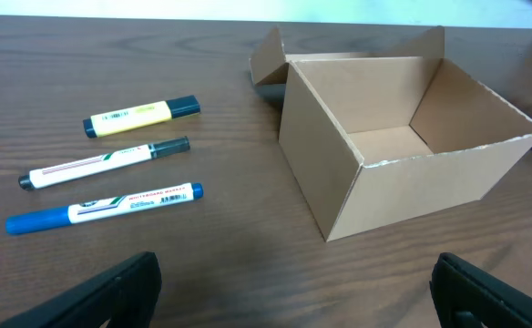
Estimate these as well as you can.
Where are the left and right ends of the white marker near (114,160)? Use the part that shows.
(19,183) and (188,142)

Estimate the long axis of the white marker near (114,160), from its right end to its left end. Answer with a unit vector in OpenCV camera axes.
[-0.89, 0.27, -0.36]

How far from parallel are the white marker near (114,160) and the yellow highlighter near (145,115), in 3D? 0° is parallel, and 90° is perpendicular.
2°

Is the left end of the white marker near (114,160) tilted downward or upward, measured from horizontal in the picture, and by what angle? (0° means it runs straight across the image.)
14° downward

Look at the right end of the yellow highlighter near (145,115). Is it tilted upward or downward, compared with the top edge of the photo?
upward

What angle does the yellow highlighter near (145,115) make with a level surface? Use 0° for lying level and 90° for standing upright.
2°

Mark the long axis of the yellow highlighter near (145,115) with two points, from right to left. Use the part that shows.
(199,102) and (84,129)

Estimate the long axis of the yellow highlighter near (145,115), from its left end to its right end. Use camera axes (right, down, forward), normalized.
[0.88, -0.31, 0.36]

